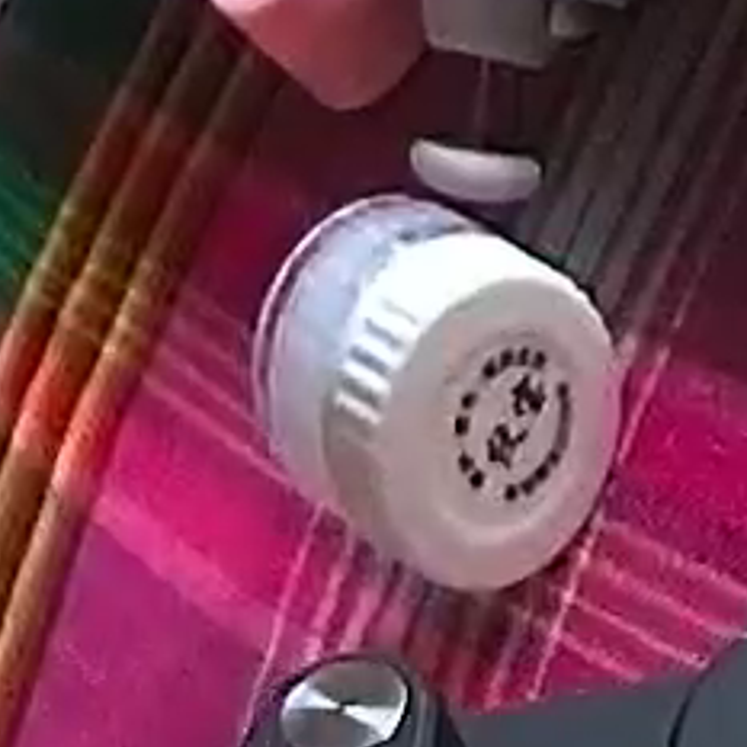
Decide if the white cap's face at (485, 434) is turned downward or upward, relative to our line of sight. down
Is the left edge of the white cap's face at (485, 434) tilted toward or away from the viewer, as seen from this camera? toward
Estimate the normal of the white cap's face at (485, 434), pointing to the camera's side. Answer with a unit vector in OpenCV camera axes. x=0.56, y=0.31, z=-0.77
